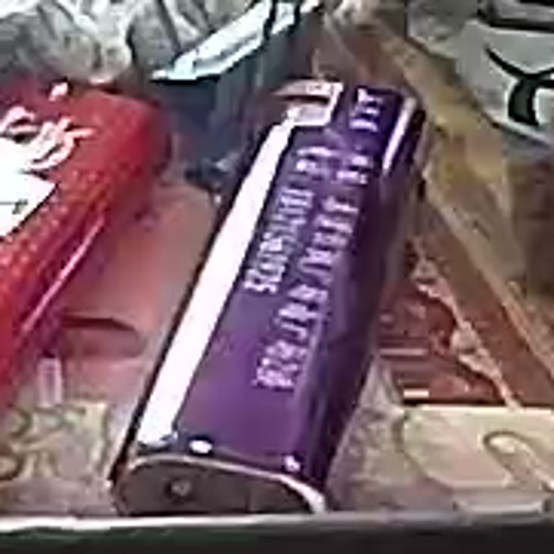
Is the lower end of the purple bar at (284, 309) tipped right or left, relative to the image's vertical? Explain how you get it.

Ends: lower (199, 539); upper (374, 81)
Result: Left.

